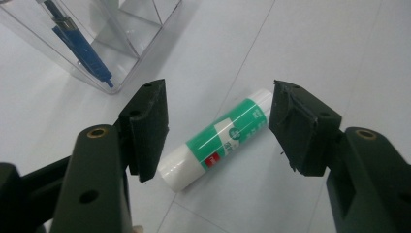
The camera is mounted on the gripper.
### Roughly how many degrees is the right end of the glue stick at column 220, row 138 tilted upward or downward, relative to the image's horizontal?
38 degrees up.

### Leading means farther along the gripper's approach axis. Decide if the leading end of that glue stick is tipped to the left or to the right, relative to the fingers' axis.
Right.

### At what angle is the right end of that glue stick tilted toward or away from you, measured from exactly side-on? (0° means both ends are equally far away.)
7 degrees away.

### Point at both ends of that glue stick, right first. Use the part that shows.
column 274, row 96 and column 165, row 180

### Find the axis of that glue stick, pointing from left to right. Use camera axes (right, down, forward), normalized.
(0.80, -0.59, 0.12)

